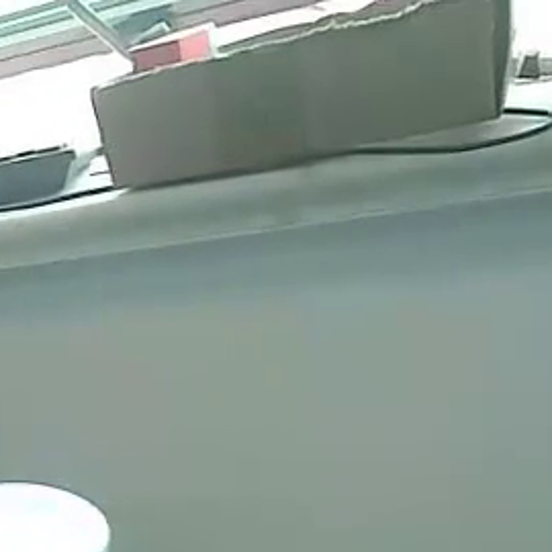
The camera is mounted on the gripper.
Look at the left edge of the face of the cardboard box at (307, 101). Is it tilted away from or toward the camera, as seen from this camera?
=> Away from the camera.
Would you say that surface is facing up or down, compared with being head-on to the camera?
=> Down.
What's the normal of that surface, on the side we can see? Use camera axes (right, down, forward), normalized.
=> [-0.19, 0.41, -0.89]
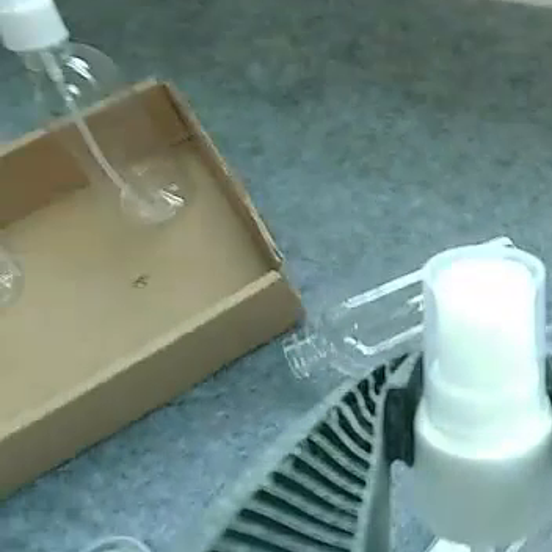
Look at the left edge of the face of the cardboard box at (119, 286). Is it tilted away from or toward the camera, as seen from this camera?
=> Away from the camera.
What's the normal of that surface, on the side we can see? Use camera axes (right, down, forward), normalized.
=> [-0.31, -0.49, -0.81]
